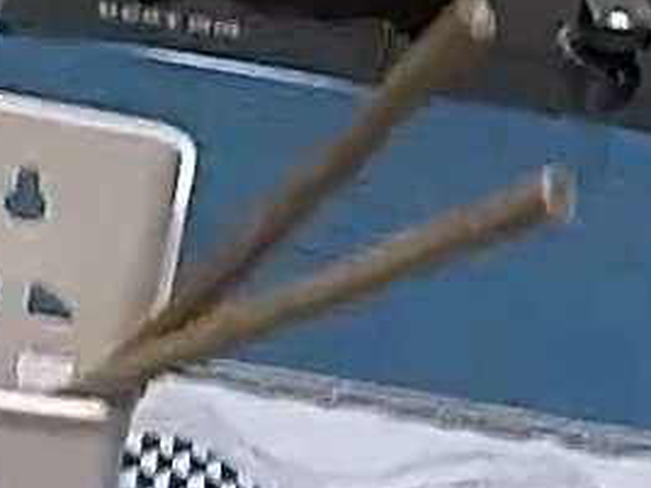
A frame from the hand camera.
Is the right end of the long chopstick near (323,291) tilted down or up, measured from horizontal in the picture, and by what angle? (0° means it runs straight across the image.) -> 22° up
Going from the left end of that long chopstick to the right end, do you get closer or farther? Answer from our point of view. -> Closer
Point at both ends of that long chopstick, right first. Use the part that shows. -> (573,184) and (68,389)
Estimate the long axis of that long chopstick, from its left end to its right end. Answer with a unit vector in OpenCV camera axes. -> [0.66, -0.28, -0.70]
